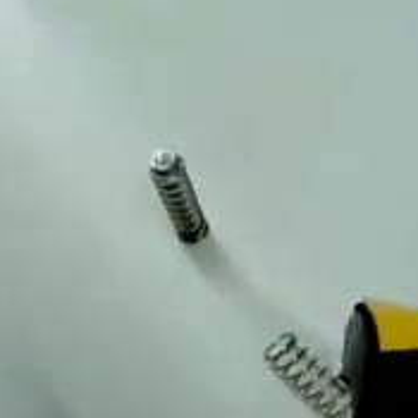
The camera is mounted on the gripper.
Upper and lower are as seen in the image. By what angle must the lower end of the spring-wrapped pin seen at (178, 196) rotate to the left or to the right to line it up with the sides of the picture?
turn it 23° to the left
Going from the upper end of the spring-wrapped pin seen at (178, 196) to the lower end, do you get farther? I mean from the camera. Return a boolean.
true
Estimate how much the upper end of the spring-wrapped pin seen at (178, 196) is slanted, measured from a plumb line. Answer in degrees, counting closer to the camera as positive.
-1
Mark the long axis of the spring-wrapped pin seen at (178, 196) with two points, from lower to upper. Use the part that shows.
(197, 242) and (159, 150)
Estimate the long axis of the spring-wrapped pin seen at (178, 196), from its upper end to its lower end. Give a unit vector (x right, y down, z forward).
[0.21, 0.58, 0.79]
